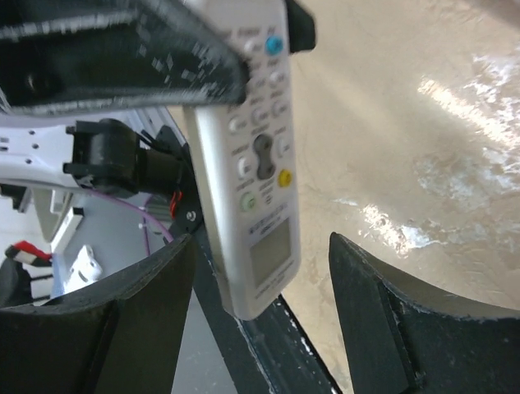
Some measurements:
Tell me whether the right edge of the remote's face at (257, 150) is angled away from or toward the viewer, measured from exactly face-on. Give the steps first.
Normal (right, down, forward): (0.73, 0.27, -0.62)
Result: away
